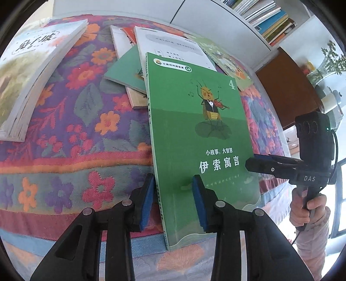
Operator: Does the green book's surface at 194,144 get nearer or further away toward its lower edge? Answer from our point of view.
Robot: Nearer
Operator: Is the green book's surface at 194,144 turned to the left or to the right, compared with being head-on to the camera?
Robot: Right
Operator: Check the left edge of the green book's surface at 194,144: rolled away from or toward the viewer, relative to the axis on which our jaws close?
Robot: Toward
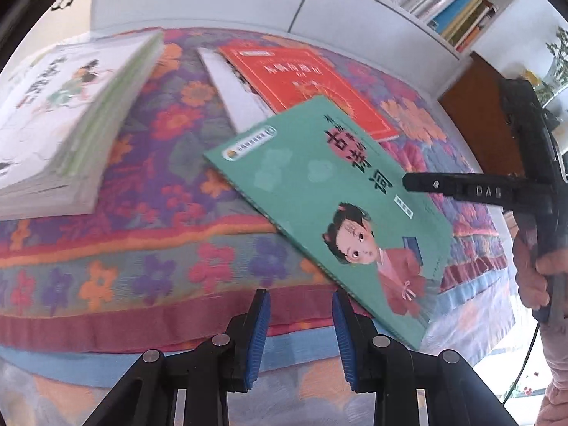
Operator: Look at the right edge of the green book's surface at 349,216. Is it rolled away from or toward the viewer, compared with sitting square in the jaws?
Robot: Away
